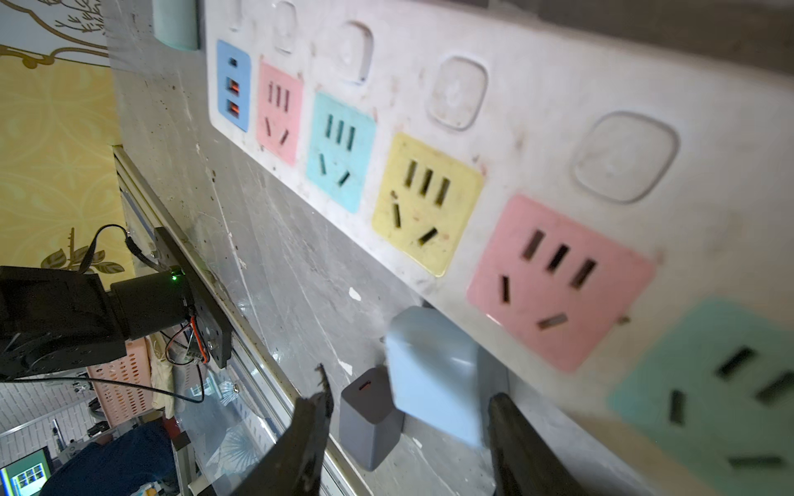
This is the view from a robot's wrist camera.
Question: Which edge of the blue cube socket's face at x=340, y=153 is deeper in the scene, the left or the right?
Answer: The left edge

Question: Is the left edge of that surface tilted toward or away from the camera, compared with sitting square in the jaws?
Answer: Away from the camera

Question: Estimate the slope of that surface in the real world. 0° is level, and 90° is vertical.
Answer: 0 degrees

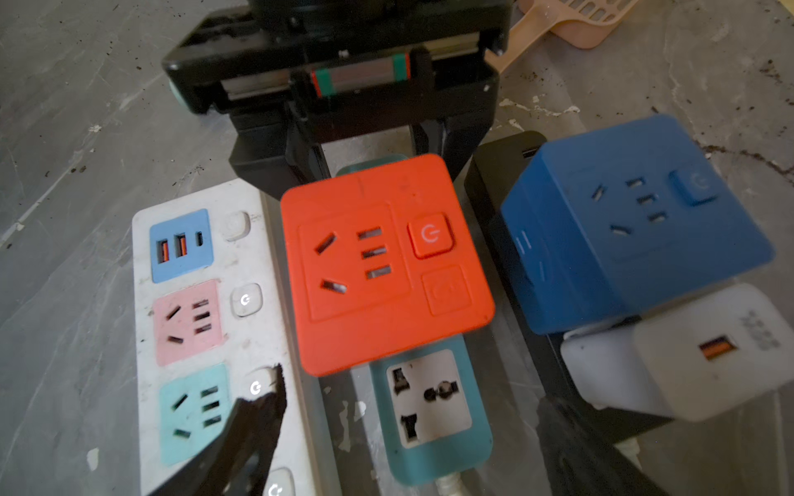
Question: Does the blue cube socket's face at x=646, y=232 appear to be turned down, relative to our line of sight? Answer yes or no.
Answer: No

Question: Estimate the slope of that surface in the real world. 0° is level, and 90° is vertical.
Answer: 3 degrees

